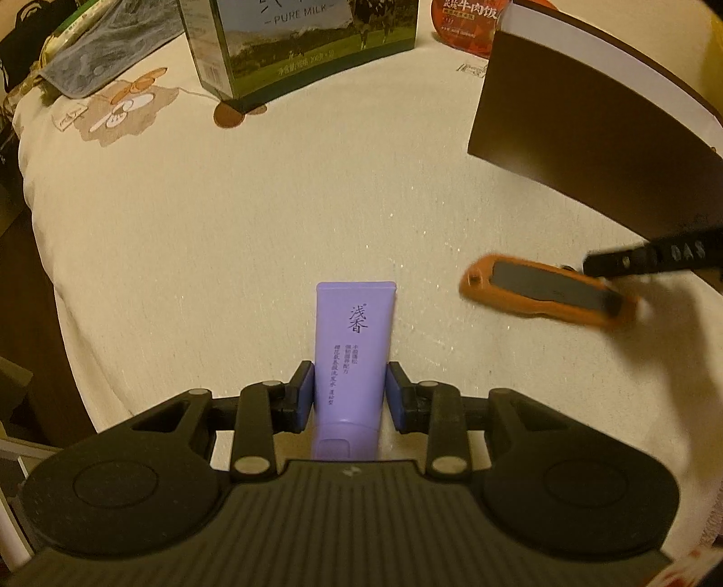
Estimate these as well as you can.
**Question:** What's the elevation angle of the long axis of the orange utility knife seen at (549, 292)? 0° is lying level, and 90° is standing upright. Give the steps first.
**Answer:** Ends: right (635, 313); left (461, 273)
Axis, left to right (right, down, forward): x=0.97, y=0.20, z=-0.11
Up: x=0.00, y=-0.45, z=-0.89
Result: 1°

